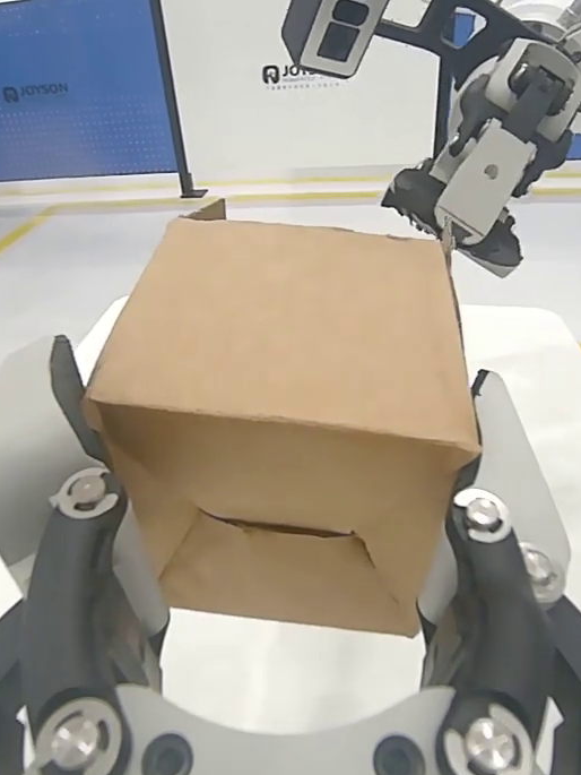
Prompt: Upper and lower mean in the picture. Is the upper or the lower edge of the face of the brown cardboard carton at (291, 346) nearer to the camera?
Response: lower

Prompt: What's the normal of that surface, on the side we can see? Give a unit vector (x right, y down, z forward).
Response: [0.07, -0.73, -0.68]

